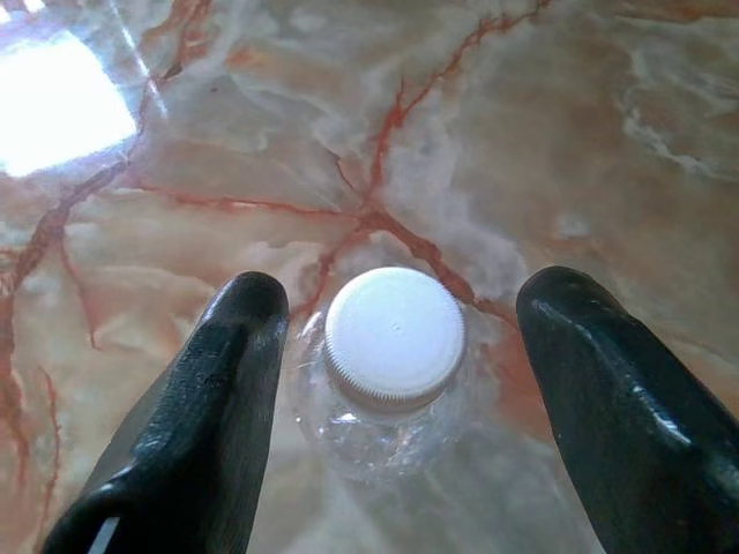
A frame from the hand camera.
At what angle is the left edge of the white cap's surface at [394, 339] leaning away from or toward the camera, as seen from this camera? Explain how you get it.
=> Normal (right, down, forward): [0.02, -0.41, -0.91]
Result: Toward by 4°.
